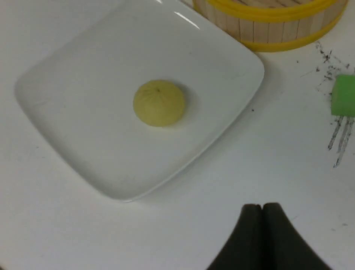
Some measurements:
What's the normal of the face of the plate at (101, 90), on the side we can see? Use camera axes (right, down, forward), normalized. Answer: [-0.23, -0.44, -0.87]
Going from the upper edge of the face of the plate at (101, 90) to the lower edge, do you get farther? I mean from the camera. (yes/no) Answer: No
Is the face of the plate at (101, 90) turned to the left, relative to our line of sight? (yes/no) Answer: Yes
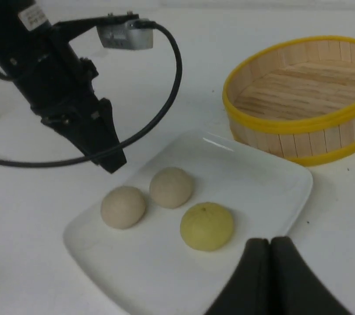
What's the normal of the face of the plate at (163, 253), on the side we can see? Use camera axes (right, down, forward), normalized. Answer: [-0.35, -0.74, -0.58]
